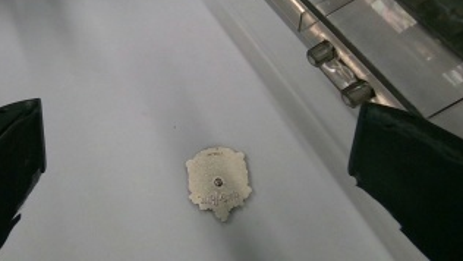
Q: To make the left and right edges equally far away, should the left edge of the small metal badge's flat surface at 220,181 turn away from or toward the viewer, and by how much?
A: turn it toward the viewer by 6°
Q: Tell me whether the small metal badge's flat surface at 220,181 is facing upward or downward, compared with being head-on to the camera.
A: upward
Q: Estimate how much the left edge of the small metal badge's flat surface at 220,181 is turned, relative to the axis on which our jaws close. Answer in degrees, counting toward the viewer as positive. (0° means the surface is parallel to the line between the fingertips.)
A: -15
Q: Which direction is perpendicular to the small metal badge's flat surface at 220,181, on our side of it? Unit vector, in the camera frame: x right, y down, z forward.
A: [-0.07, -0.33, -0.94]
